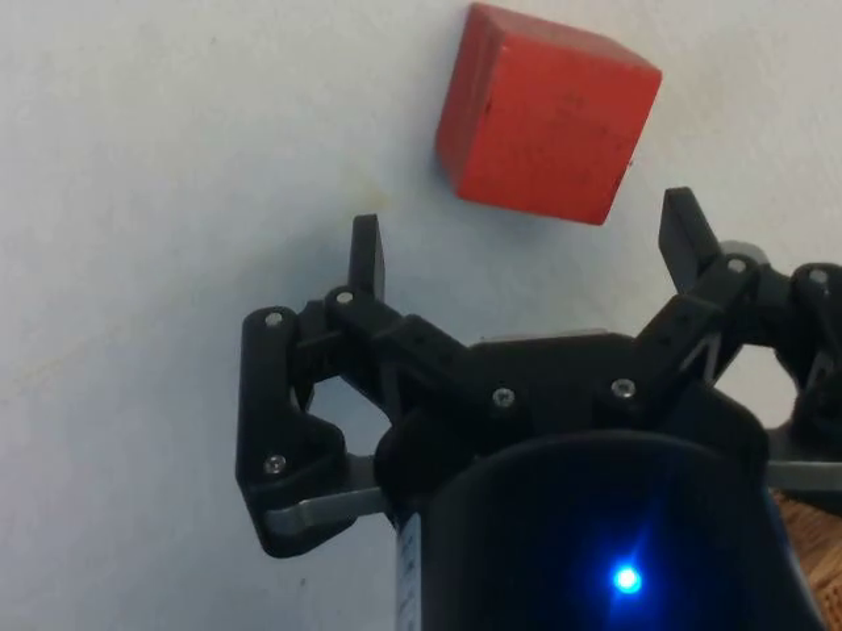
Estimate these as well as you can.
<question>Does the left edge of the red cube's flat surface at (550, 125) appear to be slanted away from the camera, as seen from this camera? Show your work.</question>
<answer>Normal (right, down, forward): [0.13, 0.55, -0.82]
Result: no</answer>
